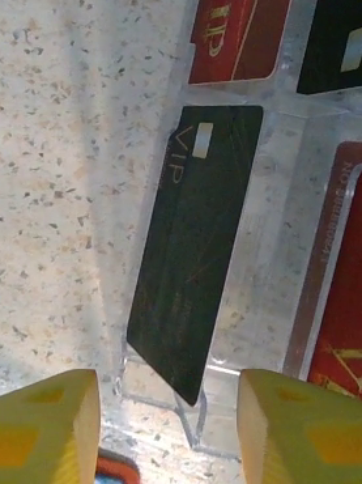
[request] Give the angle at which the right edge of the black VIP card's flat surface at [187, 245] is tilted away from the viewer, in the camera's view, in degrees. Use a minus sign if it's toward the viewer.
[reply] -58
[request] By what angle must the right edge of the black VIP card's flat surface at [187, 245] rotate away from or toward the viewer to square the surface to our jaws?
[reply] Turn it 60 degrees away from the viewer
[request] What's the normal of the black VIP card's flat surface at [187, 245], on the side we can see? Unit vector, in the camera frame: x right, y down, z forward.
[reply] [-0.85, -0.14, -0.51]
